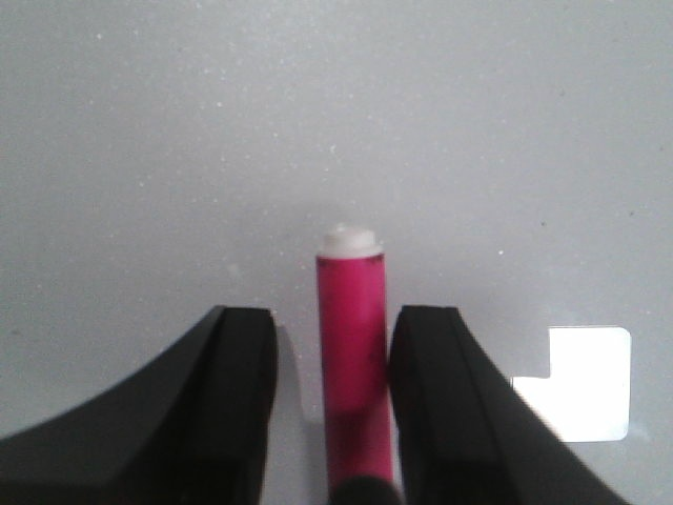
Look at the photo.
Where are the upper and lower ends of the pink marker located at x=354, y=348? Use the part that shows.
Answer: x=347, y=225 and x=362, y=487
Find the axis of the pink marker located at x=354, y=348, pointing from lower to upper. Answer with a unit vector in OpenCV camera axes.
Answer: (-0.06, -0.98, -0.17)
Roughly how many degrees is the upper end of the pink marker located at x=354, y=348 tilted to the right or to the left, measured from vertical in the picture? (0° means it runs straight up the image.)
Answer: Left by 3°
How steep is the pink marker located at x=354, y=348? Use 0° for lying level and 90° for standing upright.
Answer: 3°
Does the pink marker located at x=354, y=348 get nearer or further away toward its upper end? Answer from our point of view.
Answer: Nearer
